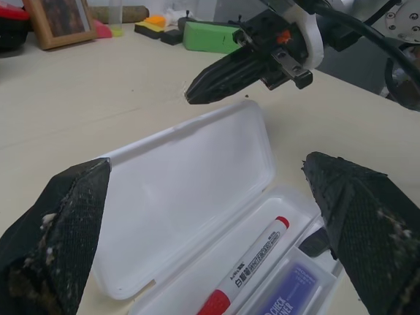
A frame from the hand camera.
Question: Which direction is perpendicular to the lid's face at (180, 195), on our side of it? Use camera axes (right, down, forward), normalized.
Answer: [0.74, 0.02, -0.68]

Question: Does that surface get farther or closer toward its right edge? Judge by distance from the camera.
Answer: farther

